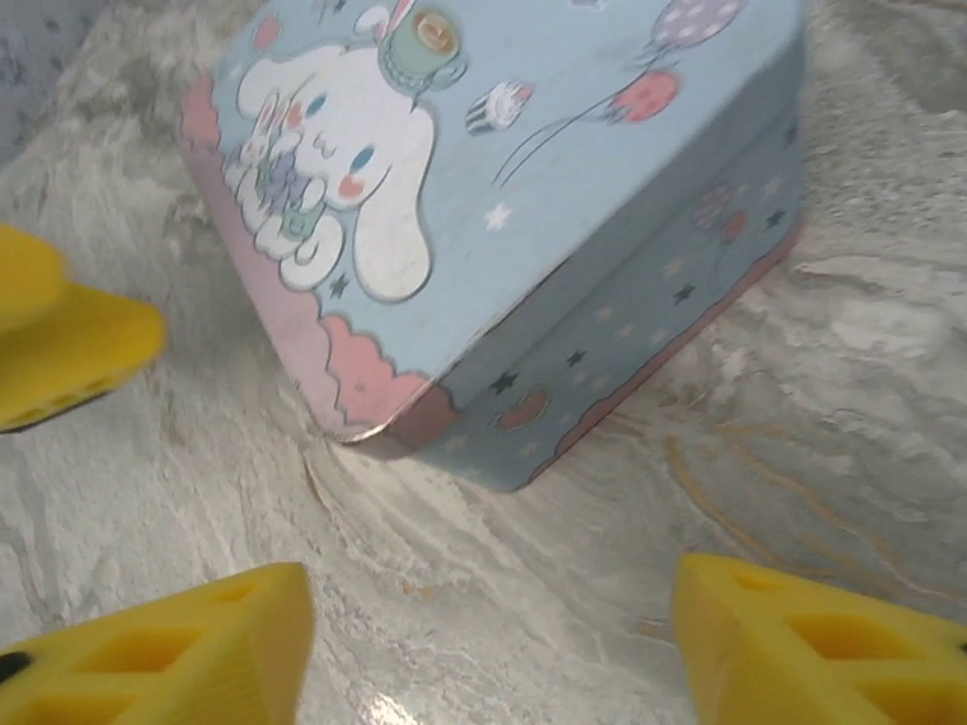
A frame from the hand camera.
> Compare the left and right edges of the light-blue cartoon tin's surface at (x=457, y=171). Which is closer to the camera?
right
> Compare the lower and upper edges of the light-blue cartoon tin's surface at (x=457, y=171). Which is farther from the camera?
upper
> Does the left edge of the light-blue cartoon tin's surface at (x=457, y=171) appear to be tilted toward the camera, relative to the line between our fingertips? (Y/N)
N
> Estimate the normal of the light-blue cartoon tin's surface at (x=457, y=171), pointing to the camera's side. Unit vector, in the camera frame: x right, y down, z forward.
x=-0.46, y=-0.34, z=-0.82
